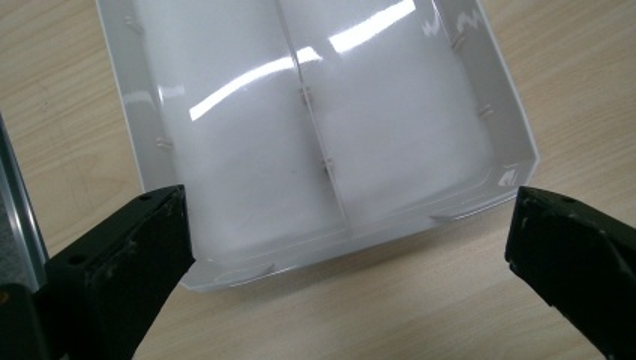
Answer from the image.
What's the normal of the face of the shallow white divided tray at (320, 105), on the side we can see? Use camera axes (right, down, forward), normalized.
(-0.12, -0.07, -0.99)

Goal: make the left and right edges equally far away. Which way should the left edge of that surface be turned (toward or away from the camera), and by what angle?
Turn it 7 deg toward the camera

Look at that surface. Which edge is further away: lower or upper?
Upper

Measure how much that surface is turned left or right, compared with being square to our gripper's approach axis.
7 deg left

